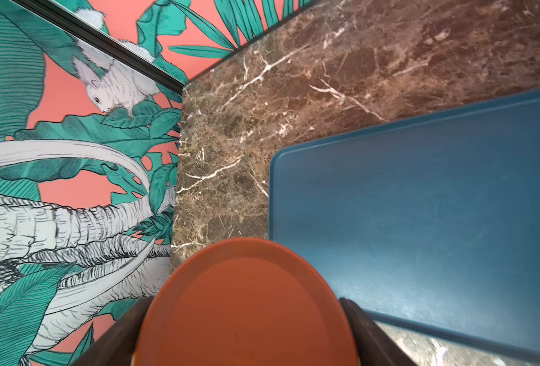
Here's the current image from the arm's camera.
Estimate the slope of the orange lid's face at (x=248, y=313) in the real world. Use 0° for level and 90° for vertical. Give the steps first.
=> Normal (right, down, forward): x=0.06, y=-0.44, z=-0.90
Up: x=-0.53, y=-0.17, z=-0.83
Result: 38 degrees.
